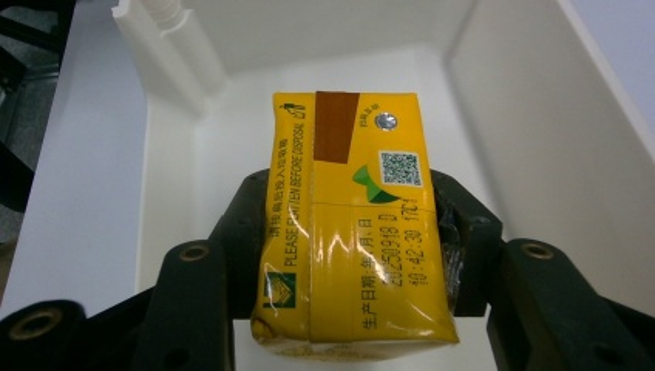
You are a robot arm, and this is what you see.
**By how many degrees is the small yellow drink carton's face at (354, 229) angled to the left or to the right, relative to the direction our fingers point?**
1° left

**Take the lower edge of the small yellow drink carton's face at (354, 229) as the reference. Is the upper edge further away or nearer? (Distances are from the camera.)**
further away

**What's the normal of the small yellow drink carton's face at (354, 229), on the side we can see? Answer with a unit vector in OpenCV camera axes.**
x=0.00, y=-0.43, z=-0.90

